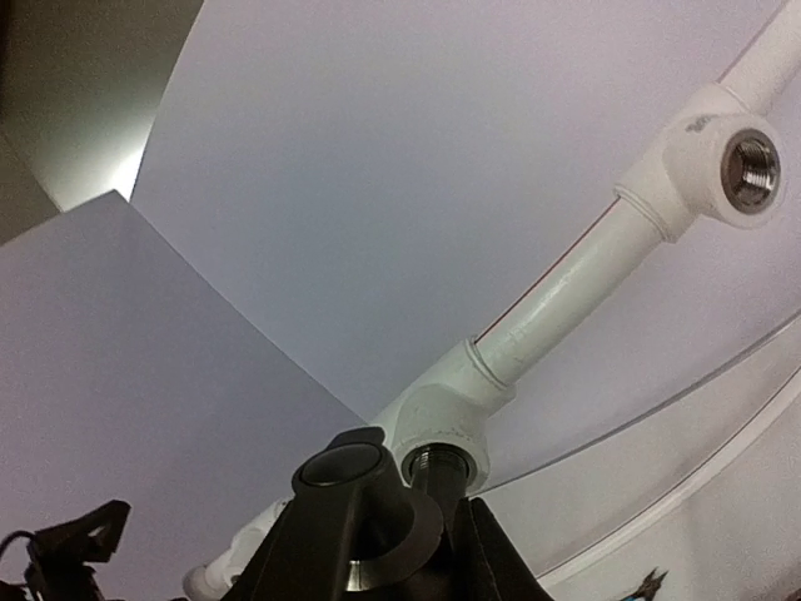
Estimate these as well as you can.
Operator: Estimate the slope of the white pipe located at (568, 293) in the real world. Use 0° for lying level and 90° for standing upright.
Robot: 1 degree
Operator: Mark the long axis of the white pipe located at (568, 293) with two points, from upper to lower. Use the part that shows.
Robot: (642, 212) and (490, 370)
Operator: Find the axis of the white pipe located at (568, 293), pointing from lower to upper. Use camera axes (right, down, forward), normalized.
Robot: x=0.66, y=-0.71, z=-0.25
